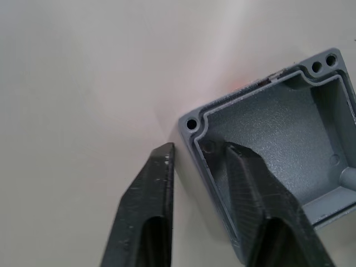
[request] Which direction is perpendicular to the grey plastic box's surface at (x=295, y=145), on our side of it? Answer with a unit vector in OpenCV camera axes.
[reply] x=0.04, y=0.07, z=-1.00
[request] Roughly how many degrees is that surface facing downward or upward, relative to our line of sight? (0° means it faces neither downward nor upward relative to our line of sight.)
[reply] Down by 8 deg.
